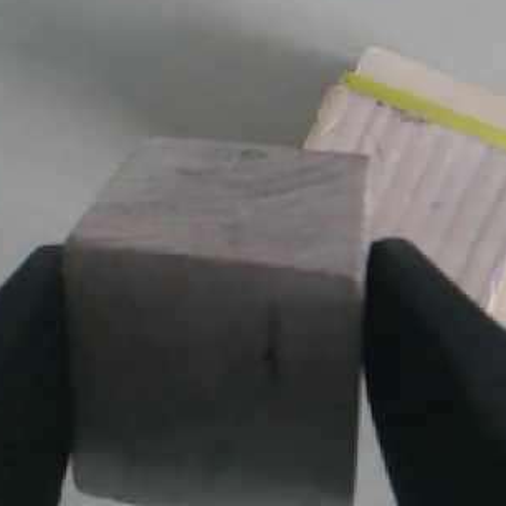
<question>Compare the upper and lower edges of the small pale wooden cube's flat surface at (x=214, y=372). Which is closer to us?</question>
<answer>Upper.</answer>
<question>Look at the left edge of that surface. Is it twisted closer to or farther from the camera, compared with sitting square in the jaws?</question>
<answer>Farther.</answer>
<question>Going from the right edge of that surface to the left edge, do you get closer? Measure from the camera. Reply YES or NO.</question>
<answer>NO</answer>
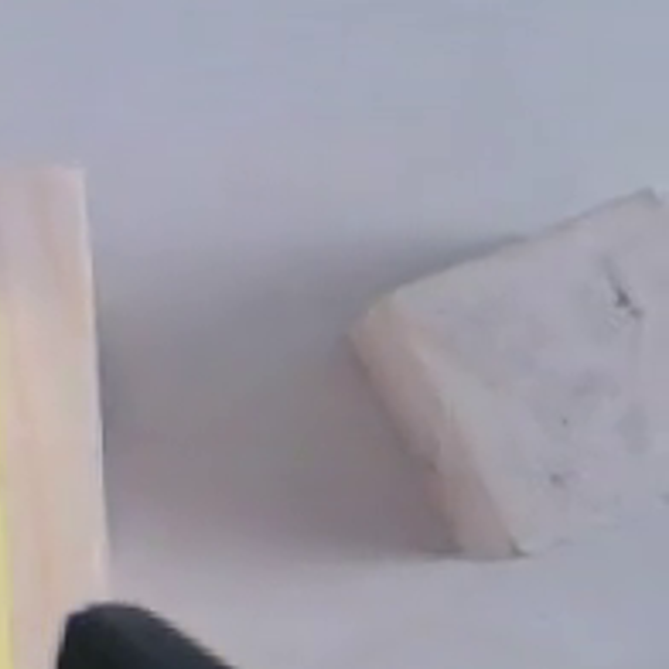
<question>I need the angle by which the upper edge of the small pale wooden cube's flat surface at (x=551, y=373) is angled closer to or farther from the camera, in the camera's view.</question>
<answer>4° farther.</answer>
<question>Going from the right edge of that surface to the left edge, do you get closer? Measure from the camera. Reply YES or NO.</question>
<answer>YES</answer>
